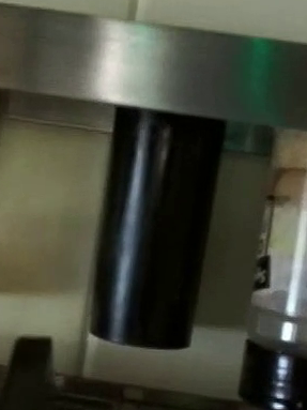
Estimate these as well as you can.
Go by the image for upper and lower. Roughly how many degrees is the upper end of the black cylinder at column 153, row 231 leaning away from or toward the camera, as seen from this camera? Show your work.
Ends: upper column 168, row 112; lower column 137, row 348
Axis, lower to upper (right, down, forward): [0.13, -0.99, -0.03]
Result: 3 degrees toward the camera
